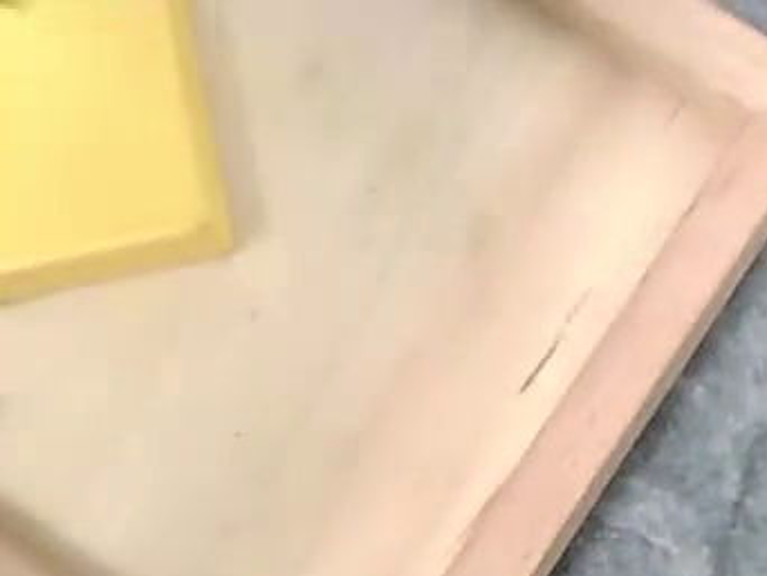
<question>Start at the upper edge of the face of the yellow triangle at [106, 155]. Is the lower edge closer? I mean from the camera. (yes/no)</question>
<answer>Yes</answer>
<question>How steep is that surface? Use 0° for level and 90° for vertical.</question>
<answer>2 deg</answer>
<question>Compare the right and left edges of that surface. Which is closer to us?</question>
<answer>Right</answer>
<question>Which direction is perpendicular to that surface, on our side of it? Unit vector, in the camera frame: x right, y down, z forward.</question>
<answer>(-0.31, -0.31, -0.90)</answer>
